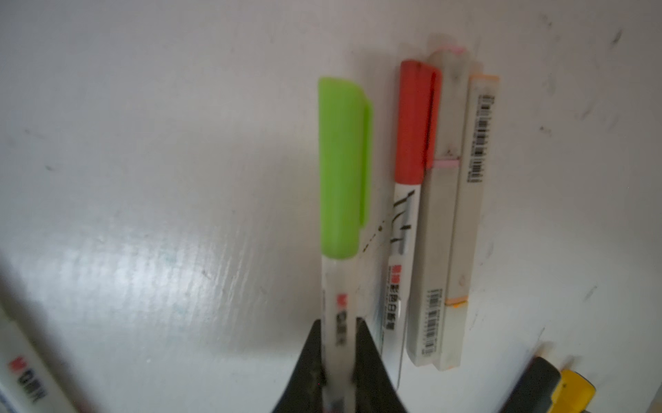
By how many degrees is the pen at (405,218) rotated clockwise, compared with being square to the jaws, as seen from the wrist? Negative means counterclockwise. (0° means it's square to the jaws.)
3
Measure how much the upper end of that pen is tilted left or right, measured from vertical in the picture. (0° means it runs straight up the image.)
6 degrees right
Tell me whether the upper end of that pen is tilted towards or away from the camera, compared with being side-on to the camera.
Towards the camera
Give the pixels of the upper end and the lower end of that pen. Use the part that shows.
(423,59) and (387,385)
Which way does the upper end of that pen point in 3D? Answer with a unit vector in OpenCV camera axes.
[0.04, -0.97, -0.26]
